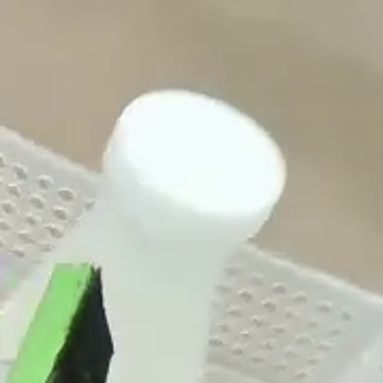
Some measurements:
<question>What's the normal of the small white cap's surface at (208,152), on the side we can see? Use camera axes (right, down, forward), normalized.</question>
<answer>x=0.33, y=-0.54, z=-0.78</answer>
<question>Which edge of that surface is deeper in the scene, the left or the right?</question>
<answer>right</answer>
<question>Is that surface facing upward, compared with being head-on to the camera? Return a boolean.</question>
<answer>true</answer>
